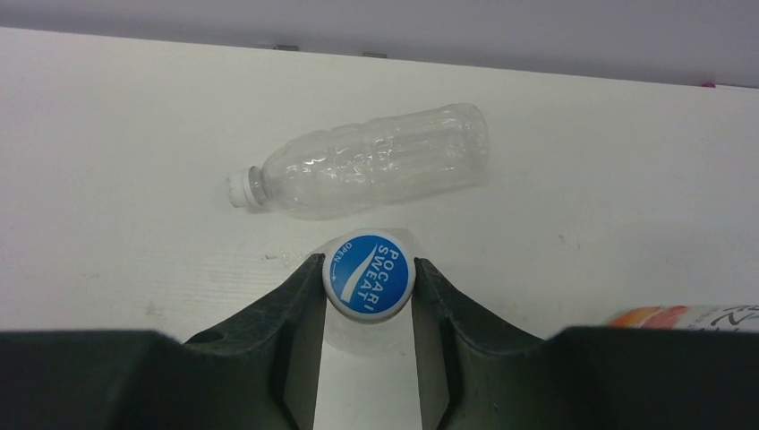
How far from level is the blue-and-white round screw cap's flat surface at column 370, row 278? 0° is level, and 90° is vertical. 6 degrees
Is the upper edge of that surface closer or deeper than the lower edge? deeper
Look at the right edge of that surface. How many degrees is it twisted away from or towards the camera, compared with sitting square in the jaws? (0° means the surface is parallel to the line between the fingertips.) 1 degree away from the camera
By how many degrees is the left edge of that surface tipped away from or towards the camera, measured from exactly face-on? 0 degrees
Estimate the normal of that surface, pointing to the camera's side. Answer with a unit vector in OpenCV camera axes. x=0.03, y=-0.35, z=-0.94
